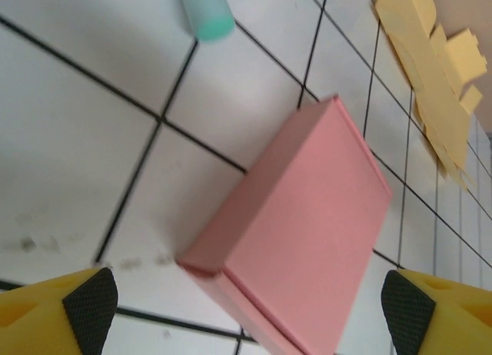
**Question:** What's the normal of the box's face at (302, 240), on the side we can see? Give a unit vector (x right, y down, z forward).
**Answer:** (0.62, -0.13, -0.78)

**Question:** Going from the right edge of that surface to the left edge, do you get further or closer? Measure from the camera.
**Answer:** Closer

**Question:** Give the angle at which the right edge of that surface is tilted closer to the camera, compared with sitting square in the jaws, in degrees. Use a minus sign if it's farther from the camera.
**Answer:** -38

